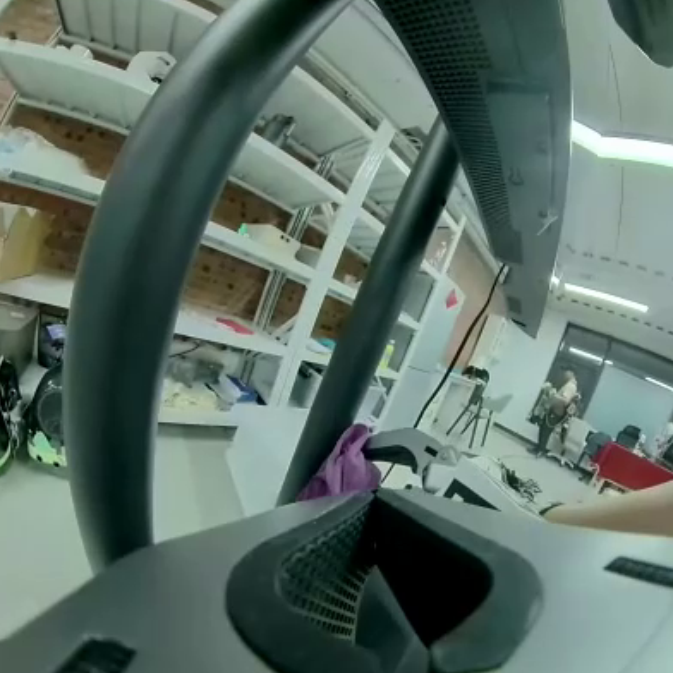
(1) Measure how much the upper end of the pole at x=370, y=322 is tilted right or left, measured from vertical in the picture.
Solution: 24 degrees right.
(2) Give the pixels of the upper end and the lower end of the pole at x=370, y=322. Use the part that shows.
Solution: x=460, y=127 and x=289, y=506
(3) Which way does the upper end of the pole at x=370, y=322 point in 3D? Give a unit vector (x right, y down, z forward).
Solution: x=0.40, y=-0.92, z=-0.08
